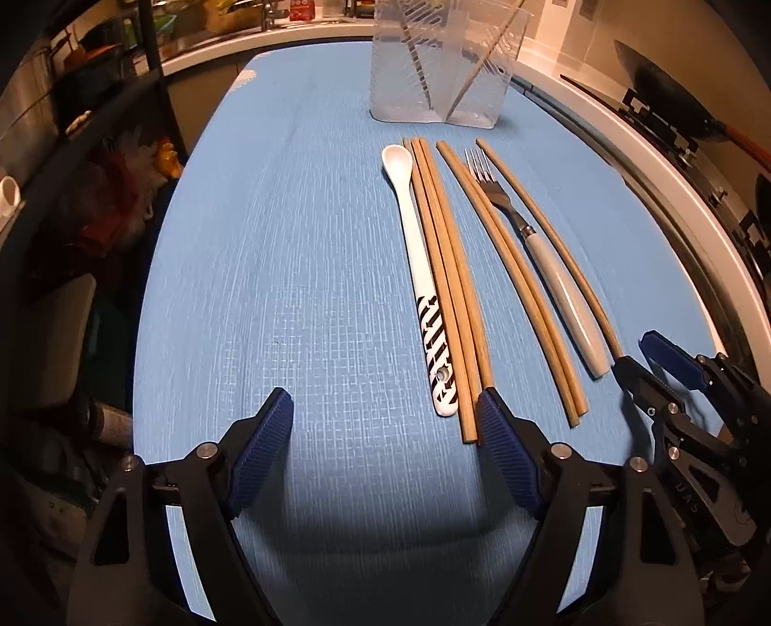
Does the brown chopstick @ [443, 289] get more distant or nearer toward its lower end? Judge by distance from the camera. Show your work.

Ends: lower [470, 442]; upper [404, 138]
Axis, upper to lower (right, down, forward): [0.08, 0.88, -0.48]
Result: nearer

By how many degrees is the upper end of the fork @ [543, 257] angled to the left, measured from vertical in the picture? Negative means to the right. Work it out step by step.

Ends: upper [462, 152]; lower [605, 374]
Result: 33

